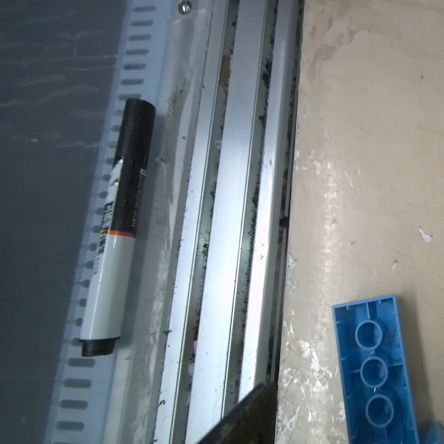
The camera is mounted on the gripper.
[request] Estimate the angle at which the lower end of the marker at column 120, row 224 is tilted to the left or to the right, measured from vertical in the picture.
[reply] left by 9°
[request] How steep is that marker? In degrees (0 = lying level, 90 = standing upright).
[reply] 0°
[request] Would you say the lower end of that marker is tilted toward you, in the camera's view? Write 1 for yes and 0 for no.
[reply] 1
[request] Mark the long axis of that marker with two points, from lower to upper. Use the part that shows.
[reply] column 99, row 355 and column 140, row 98
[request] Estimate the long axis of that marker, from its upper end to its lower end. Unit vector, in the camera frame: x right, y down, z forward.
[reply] [-0.11, 0.98, -0.18]
